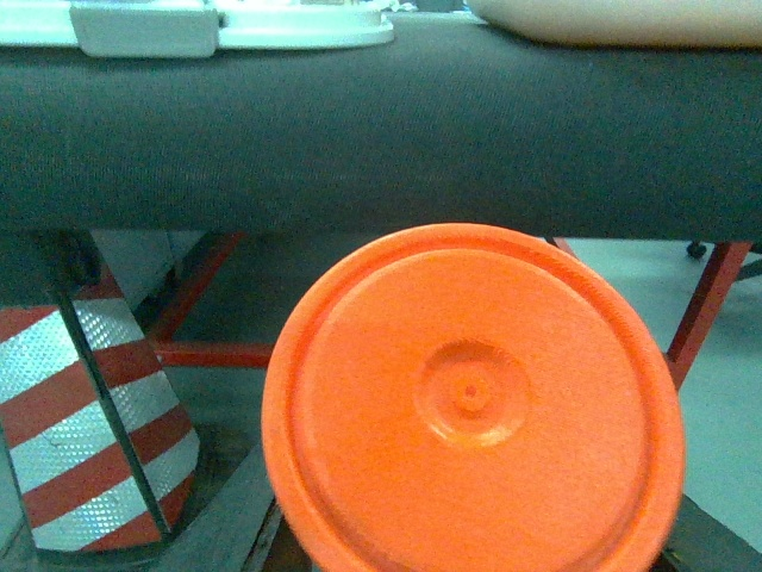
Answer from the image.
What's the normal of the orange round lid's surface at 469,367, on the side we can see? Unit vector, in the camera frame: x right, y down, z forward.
(-0.03, -0.09, -1.00)
